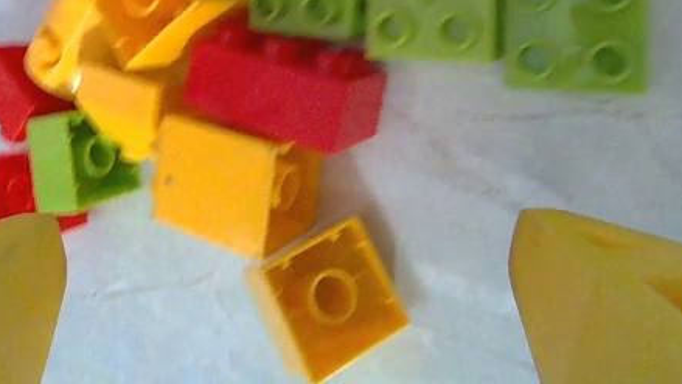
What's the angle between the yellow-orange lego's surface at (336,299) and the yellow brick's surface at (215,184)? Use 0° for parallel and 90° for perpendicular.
46 deg

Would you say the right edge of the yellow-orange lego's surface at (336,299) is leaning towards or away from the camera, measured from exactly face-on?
away

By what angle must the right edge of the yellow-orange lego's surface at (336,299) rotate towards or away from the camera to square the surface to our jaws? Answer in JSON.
{"turn": "towards", "degrees": 9}

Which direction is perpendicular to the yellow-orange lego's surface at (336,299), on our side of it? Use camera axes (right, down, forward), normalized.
x=0.24, y=-0.20, z=-0.95

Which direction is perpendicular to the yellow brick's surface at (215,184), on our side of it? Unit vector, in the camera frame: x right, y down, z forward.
x=-0.40, y=0.25, z=-0.88

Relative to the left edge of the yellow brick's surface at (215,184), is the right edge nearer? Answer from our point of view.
yes

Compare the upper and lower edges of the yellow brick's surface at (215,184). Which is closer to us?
upper

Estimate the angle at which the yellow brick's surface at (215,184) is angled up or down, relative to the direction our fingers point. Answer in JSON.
{"direction": "up", "degrees": 27}

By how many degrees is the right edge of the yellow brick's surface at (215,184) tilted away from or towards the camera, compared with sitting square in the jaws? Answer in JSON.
{"direction": "towards", "degrees": 29}

